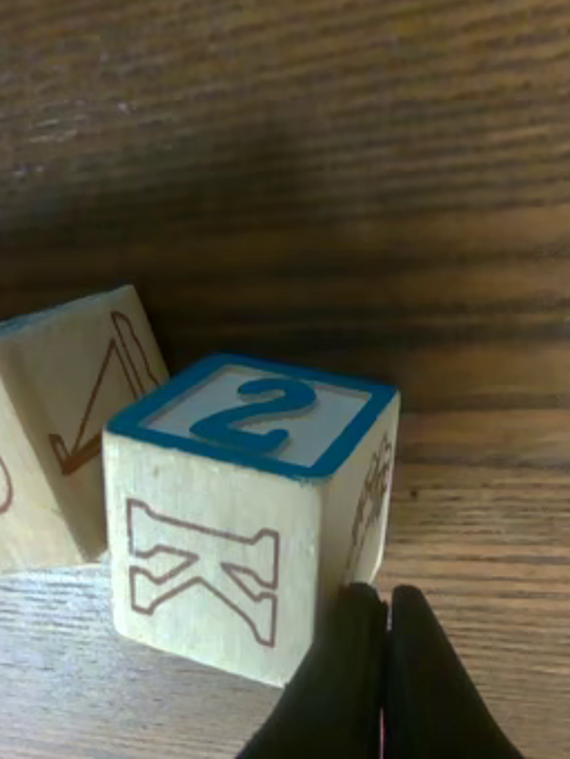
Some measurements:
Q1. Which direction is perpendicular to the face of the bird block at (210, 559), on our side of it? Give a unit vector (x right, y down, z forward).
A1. (-0.37, 0.27, -0.89)

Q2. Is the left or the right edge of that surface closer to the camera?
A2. Right.

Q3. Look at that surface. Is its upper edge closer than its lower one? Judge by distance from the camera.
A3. Yep.

